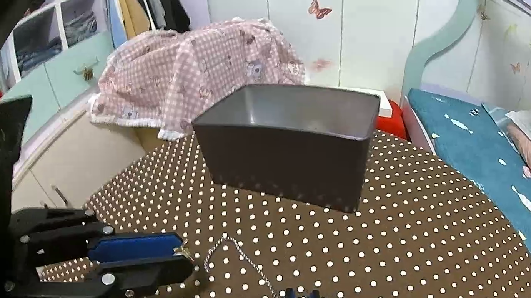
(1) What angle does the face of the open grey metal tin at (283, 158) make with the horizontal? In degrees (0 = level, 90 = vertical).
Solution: 89 deg.
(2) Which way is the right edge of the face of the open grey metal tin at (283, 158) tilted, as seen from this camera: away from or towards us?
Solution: Towards.
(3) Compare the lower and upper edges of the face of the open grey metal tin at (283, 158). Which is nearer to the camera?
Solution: Upper.
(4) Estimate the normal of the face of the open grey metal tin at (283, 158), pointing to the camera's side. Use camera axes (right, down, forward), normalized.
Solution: x=-0.43, y=0.54, z=-0.72
